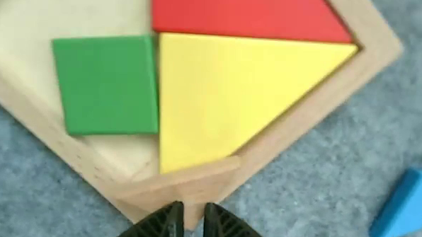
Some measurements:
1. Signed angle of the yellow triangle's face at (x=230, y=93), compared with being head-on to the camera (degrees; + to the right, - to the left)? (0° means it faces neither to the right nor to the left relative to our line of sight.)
4
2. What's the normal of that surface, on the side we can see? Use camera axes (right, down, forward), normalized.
[0.02, 0.20, -0.98]
